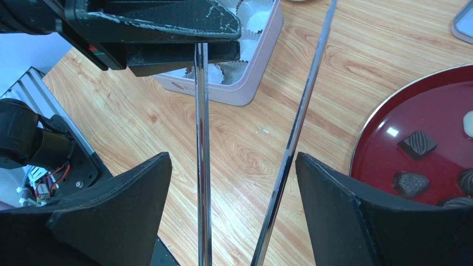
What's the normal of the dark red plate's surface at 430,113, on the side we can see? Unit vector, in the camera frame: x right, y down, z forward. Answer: x=-0.28, y=-0.33, z=-0.90
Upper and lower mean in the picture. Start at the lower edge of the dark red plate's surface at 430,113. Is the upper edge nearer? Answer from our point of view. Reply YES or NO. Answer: NO
